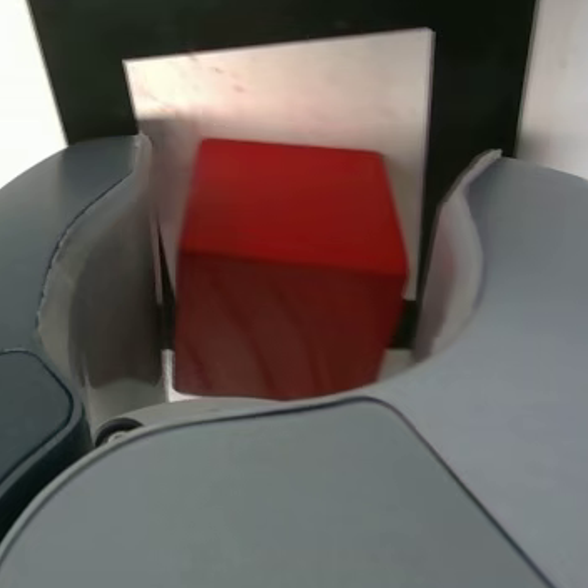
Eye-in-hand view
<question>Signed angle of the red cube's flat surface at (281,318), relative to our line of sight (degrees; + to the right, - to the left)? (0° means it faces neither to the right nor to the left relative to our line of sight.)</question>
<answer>-3</answer>
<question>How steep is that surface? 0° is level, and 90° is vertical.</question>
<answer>5°</answer>
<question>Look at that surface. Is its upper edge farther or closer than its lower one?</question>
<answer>closer</answer>
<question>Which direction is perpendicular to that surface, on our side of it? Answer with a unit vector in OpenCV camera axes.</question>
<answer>[-0.02, 0.61, -0.79]</answer>
